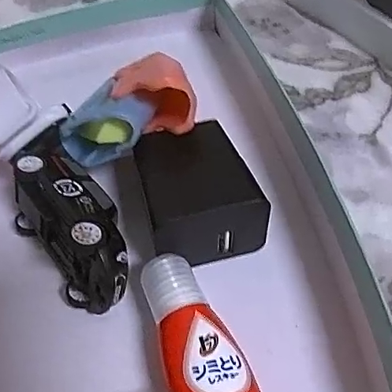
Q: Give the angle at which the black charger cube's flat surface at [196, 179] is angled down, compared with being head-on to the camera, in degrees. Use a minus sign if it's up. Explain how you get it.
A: Normal (right, down, forward): (-0.02, -0.68, -0.74)
Result: -45
